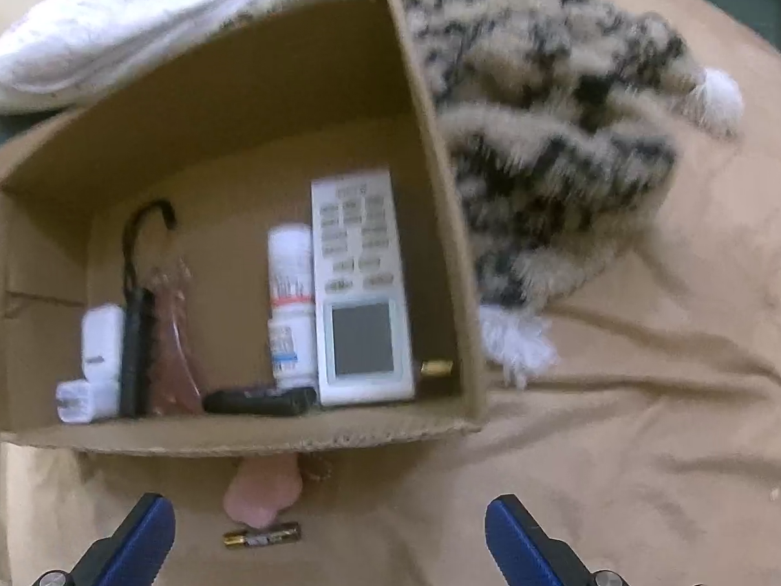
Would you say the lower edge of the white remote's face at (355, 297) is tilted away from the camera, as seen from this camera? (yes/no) no
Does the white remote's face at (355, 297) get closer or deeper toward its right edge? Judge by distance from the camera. closer
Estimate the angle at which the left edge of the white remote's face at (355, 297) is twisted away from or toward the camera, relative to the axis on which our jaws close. 16° away
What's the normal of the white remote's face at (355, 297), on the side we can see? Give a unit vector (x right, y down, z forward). x=-0.14, y=-0.32, z=-0.94
